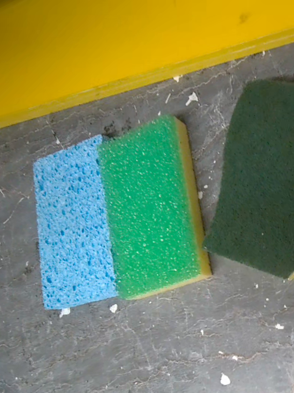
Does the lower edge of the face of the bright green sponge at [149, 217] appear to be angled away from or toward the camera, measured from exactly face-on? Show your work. Normal (right, down, forward): [-0.66, -0.24, -0.71]
Result: toward the camera
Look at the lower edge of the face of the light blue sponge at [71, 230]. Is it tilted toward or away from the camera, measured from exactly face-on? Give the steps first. Normal (right, down, forward): [-0.65, -0.24, -0.72]
Result: toward the camera
